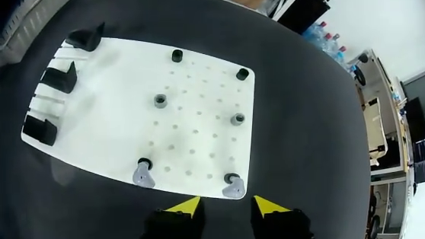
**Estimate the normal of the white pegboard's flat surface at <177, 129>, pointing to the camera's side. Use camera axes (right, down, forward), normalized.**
x=0.27, y=-0.34, z=-0.90

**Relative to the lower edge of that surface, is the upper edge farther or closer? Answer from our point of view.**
Farther.

